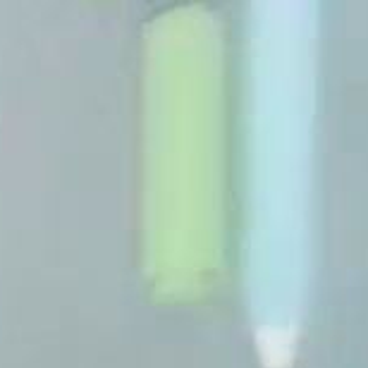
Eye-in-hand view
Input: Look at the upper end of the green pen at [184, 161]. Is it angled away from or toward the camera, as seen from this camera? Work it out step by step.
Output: Ends: upper [188, 7]; lower [179, 302]
Axis, lower to upper (right, down, forward): [-0.01, -0.99, 0.15]
Result: away from the camera
